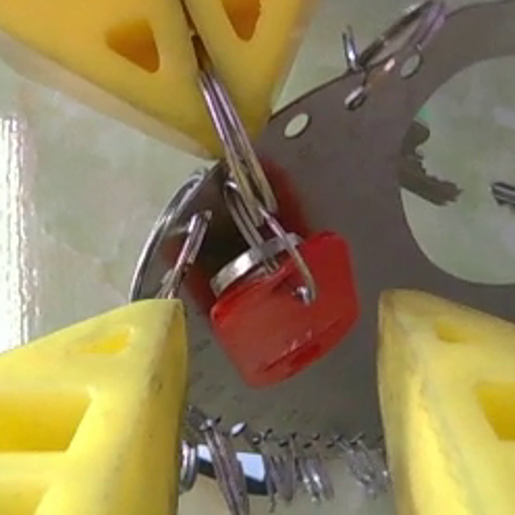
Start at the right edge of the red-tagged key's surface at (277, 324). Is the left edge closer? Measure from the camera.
Yes
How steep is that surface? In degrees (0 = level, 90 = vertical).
55 degrees
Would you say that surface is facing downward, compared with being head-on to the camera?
Yes
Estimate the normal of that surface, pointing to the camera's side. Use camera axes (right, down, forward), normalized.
(0.33, 0.58, -0.74)
